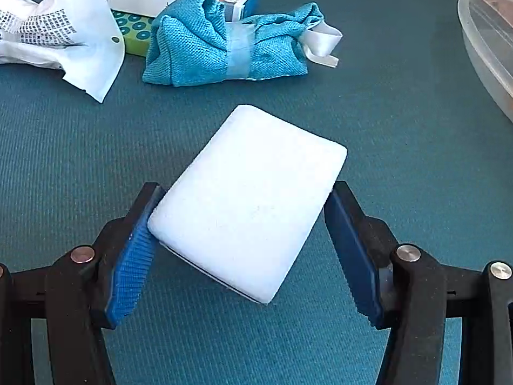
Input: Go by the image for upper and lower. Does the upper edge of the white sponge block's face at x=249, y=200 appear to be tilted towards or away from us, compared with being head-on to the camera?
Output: away from us
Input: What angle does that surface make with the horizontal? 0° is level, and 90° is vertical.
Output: 2°
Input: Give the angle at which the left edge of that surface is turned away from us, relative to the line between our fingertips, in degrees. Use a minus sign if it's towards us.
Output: -4
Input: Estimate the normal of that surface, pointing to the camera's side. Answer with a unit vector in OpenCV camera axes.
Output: (0.10, -0.39, -0.91)
